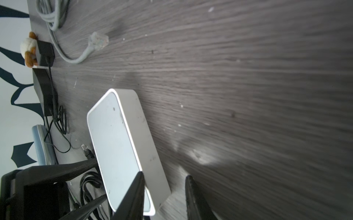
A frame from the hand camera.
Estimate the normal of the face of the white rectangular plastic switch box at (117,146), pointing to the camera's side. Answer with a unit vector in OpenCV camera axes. x=-0.52, y=0.09, z=-0.85
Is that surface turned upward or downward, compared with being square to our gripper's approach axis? Up
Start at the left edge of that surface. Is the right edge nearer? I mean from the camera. Yes
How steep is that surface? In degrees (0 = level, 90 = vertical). 4°
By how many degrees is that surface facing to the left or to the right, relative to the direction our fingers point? Left by 37°
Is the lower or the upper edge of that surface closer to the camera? Upper
